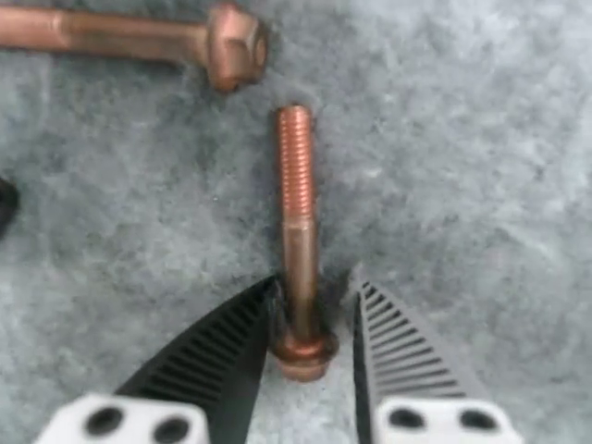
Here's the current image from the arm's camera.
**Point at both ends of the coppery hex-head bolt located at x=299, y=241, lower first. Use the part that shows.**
x=306, y=381 and x=293, y=105

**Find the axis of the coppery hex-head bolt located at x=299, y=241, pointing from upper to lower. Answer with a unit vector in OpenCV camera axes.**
(0.05, 0.97, 0.23)

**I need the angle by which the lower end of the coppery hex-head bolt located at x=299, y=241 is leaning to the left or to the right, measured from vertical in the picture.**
right by 3 degrees

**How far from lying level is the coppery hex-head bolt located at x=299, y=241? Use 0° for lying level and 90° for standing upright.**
6 degrees

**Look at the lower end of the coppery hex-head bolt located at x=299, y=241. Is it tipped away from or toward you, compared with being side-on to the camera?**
away

